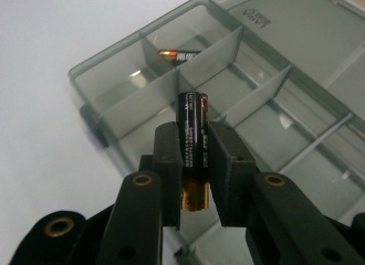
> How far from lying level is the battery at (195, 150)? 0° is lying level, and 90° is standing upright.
13 deg
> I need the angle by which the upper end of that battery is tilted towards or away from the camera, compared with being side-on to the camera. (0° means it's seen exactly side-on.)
7 deg away
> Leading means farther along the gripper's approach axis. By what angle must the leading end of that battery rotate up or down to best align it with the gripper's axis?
turn it 61 deg down
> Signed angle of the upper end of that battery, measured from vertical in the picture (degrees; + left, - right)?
0
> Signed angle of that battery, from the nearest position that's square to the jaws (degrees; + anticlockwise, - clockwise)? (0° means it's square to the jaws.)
-1
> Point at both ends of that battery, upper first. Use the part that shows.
(195, 91) and (195, 210)
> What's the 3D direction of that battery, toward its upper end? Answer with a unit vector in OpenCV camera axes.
(0.01, -0.98, 0.19)
